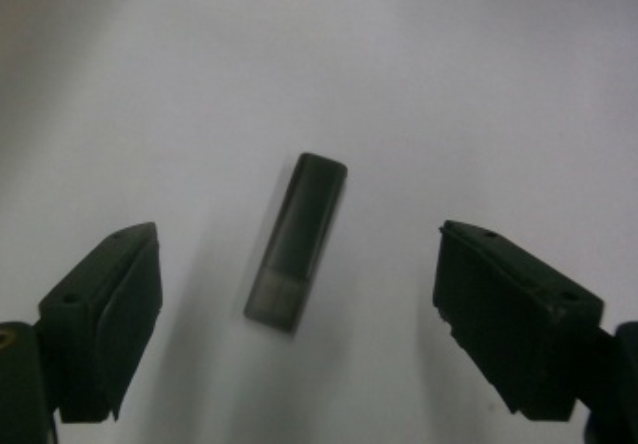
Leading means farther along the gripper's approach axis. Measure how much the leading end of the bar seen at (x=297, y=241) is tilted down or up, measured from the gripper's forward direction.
up by 49°
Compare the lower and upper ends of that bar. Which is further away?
upper
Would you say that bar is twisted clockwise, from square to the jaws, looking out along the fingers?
yep
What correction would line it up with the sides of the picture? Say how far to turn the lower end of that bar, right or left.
turn it right by 17°
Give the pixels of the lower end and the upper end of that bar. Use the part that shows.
(x=270, y=327) and (x=323, y=156)
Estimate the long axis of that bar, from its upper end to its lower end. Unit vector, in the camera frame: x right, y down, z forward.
[-0.25, 0.87, -0.42]
